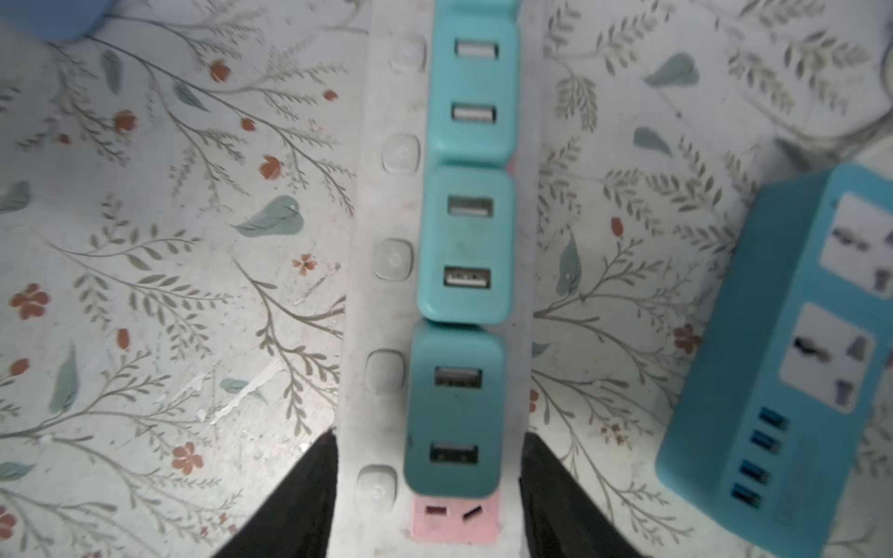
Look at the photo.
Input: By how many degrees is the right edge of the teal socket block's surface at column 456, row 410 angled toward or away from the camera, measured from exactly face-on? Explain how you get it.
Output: Normal (right, down, forward): [0.06, -0.05, -1.00]
Result: 5 degrees away from the camera
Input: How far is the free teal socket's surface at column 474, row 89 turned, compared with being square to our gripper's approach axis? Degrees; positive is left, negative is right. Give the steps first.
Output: Normal (right, down, forward): [0.06, -0.07, -1.00]
Fingers: [-0.06, -0.47, 0.88]
Result: 0
